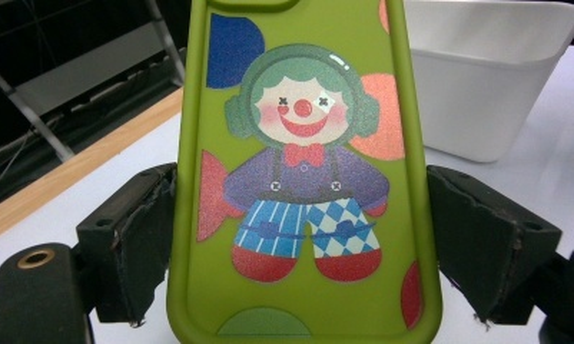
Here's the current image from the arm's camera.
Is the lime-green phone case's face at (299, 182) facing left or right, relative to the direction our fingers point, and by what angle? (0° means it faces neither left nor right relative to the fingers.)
left by 1°
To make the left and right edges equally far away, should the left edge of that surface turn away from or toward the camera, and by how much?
turn it away from the camera by 5°
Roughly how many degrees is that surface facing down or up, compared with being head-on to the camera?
up by 13°
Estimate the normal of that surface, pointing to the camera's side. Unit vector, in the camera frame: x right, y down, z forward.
[0.04, -0.25, -0.97]
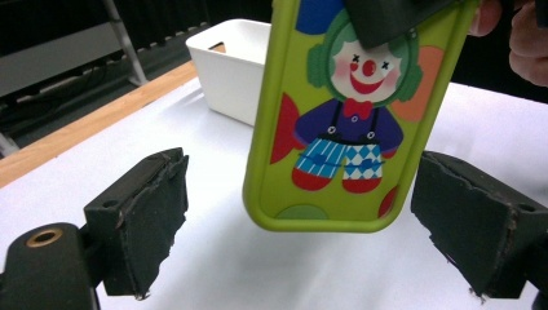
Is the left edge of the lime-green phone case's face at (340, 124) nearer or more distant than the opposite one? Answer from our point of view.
nearer
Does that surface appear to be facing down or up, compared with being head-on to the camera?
down
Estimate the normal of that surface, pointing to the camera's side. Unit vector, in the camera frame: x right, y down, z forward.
[0.22, 0.35, -0.91]
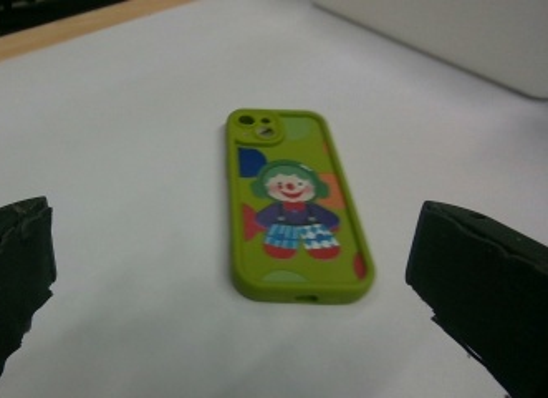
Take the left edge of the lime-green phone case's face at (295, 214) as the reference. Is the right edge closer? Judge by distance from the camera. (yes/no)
no
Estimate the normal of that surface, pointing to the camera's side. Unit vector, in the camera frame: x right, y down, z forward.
[0.16, -0.65, -0.74]
